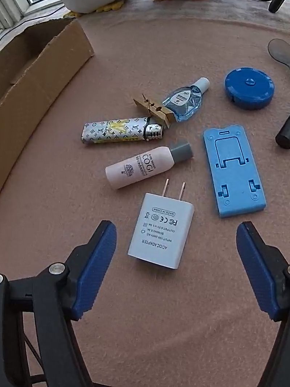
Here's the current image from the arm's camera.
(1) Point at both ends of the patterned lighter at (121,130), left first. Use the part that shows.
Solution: (81,135) and (162,127)
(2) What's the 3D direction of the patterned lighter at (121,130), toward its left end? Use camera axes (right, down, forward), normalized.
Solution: (-0.96, 0.02, 0.26)
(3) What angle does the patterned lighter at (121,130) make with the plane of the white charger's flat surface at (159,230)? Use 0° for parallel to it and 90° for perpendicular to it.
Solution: 1°.
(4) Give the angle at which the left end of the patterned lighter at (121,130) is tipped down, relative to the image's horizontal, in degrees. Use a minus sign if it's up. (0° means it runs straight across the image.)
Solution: 6
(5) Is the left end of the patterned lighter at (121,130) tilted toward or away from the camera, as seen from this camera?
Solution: Away.
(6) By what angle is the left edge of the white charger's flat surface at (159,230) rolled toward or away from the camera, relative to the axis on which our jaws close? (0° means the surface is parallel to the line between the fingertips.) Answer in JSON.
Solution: {"direction": "away", "degrees": 7}
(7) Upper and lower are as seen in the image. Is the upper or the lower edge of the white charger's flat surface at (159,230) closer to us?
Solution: The lower edge.
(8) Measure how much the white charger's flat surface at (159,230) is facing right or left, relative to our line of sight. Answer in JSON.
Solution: {"direction": "left", "degrees": 10}
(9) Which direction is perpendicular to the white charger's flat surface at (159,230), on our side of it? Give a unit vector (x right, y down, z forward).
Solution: (-0.23, -0.30, -0.92)
